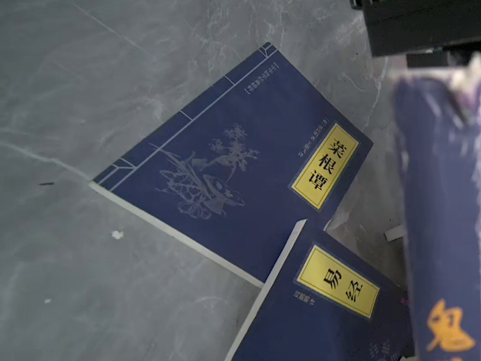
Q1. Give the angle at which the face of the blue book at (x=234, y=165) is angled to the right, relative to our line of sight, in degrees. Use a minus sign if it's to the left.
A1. 25

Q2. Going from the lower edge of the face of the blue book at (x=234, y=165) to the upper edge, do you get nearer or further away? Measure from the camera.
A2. further away

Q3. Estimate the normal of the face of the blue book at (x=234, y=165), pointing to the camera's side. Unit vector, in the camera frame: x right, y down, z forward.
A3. x=0.40, y=-0.34, z=-0.85

